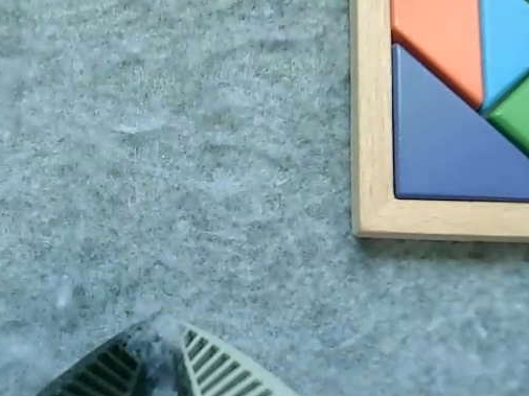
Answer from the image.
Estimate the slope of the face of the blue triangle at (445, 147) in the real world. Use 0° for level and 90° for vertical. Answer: 1°
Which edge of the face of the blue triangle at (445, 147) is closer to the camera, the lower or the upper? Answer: Lower
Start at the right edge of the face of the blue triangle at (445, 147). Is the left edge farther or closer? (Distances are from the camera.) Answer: Closer
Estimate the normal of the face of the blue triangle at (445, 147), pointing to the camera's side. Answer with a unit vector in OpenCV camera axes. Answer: [0.07, -0.30, -0.95]
